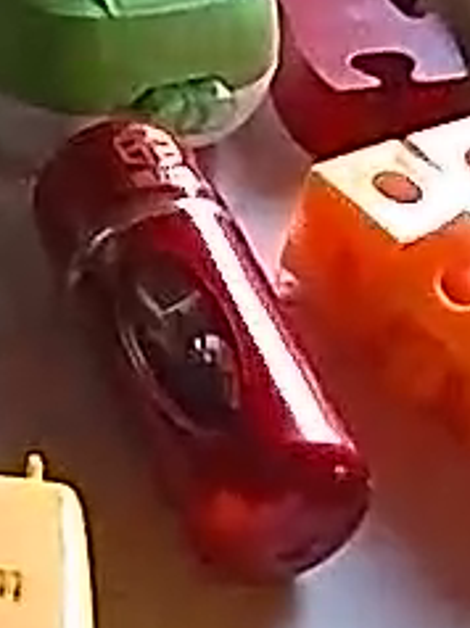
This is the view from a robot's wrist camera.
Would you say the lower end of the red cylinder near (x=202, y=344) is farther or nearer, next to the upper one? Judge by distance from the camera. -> nearer
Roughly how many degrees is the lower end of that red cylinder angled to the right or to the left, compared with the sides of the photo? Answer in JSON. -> {"direction": "right", "degrees": 26}
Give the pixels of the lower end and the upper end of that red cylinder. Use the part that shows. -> (x=310, y=567) and (x=92, y=123)
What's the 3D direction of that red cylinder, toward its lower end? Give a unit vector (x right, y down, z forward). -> (0.38, 0.73, -0.57)
